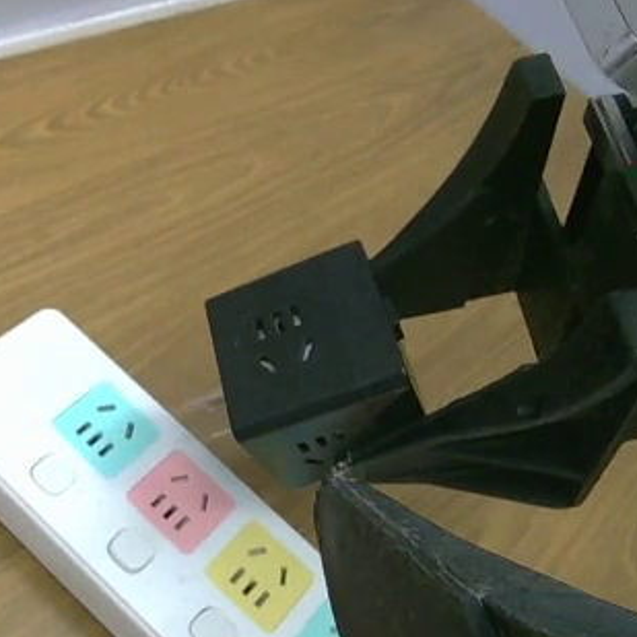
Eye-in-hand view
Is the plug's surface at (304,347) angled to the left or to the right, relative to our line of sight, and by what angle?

17 deg left.

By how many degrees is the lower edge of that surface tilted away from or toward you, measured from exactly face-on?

28 deg toward.

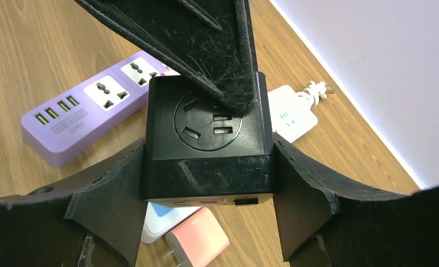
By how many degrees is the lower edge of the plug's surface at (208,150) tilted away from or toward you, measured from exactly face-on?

12 deg toward.

